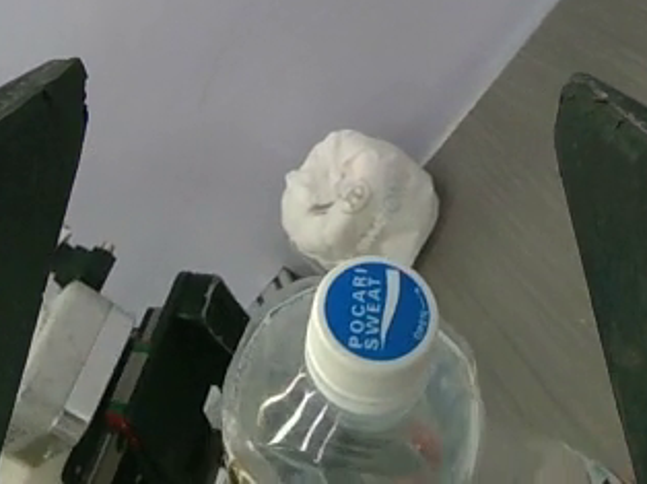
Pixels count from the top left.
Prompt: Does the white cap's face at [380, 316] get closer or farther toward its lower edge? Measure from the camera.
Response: closer

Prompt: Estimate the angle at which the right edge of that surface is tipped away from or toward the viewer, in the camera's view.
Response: away by 7 deg

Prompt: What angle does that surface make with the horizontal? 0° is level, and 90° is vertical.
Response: 50 deg

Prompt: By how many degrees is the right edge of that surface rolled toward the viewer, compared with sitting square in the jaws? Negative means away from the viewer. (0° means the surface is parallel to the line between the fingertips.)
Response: -3

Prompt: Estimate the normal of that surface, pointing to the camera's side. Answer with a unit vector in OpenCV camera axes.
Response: x=0.06, y=-0.41, z=-0.91

